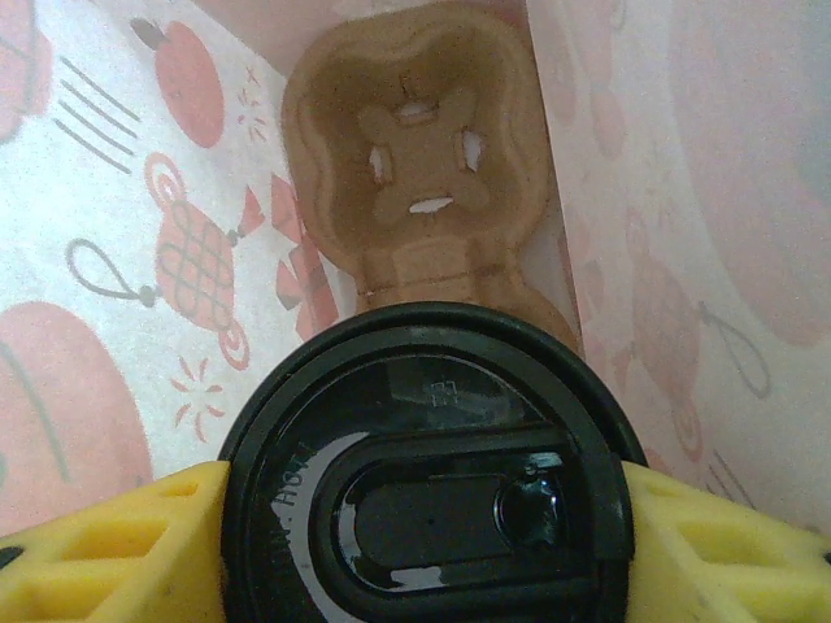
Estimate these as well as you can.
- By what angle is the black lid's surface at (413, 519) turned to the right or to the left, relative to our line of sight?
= Left by 7°
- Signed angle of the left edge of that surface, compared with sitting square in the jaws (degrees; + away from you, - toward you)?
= 7
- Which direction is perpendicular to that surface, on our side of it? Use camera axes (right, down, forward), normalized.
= [-0.12, -0.46, -0.88]
